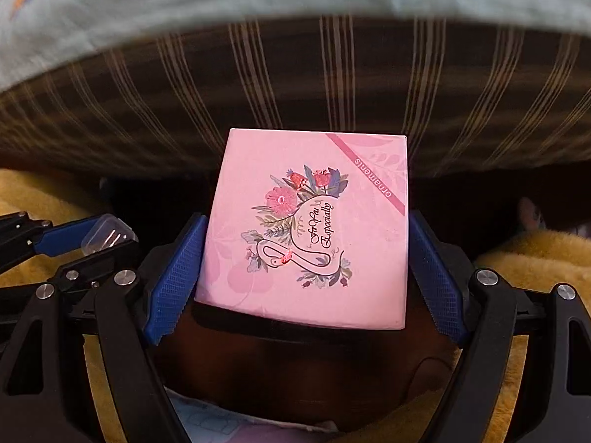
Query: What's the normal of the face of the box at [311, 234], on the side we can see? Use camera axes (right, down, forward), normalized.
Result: [-0.16, -0.26, -0.95]
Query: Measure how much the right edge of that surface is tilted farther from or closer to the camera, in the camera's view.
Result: 7° closer
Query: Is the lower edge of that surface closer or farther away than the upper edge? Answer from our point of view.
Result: closer
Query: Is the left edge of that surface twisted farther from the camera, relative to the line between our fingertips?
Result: yes
